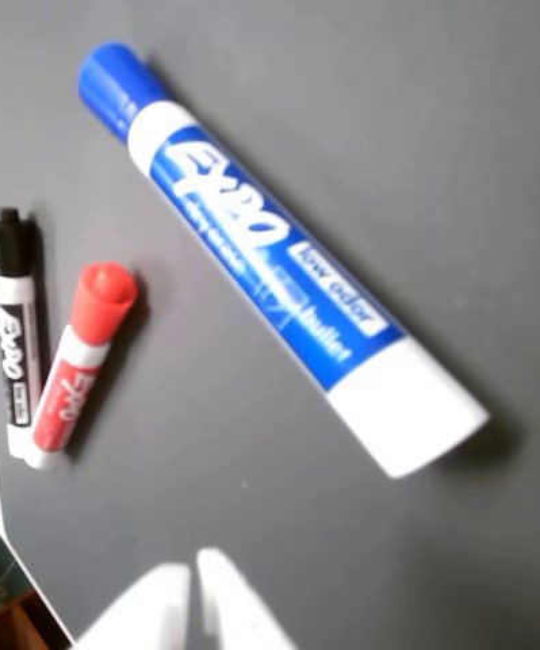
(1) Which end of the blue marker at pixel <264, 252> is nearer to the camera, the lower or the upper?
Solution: Lower.
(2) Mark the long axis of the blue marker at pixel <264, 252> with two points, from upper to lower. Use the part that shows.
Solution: <90, 51> and <442, 455>
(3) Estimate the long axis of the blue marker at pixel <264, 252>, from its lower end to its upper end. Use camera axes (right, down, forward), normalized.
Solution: x=-0.58, y=-0.75, z=0.32
